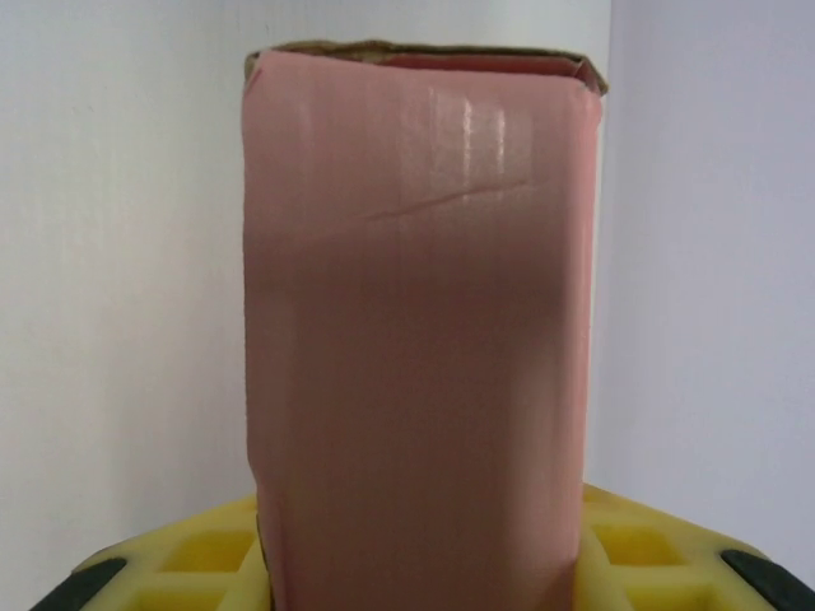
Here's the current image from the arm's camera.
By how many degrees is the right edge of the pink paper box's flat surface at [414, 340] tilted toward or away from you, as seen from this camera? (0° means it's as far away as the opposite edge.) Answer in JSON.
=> {"direction": "away", "degrees": 1}
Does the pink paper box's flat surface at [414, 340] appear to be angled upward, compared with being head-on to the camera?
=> No
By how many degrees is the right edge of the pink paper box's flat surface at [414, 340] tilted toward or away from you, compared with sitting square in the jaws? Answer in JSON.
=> {"direction": "away", "degrees": 1}
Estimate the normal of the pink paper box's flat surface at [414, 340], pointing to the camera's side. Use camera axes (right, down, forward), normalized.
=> x=0.00, y=0.13, z=-0.99
